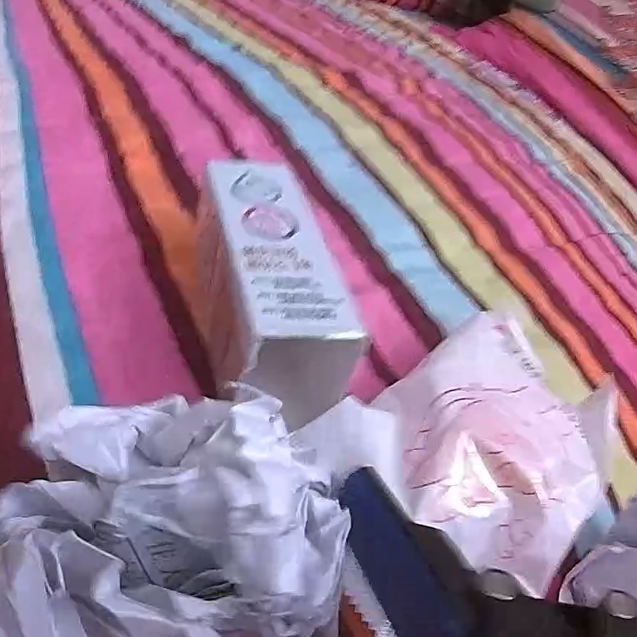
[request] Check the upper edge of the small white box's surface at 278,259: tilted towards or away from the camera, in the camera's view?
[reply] away from the camera
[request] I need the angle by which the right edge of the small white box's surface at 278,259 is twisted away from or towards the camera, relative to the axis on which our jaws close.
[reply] 1 degree away from the camera
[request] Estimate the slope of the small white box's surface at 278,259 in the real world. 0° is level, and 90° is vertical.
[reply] 2 degrees
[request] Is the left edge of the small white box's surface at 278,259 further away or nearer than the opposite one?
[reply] nearer
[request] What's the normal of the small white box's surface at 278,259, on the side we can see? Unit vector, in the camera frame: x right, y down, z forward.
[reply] (0.30, -0.68, -0.67)
